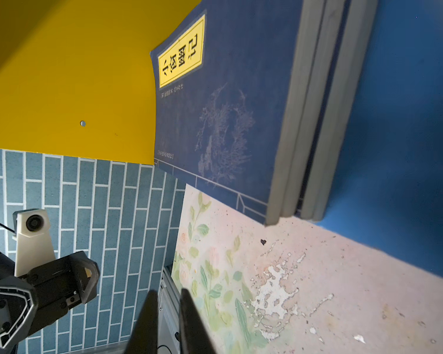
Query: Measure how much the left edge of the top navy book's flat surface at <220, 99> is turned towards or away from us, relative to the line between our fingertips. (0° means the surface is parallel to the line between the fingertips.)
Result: 70° away
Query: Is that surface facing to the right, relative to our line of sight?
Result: nope
